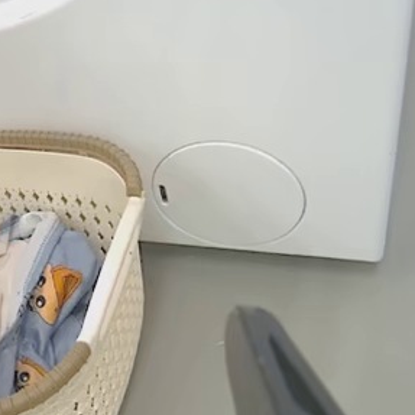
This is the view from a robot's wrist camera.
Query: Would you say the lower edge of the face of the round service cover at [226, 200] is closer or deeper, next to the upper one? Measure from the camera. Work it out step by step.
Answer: Normal (right, down, forward): [-0.21, 0.72, -0.66]
Result: Deeper
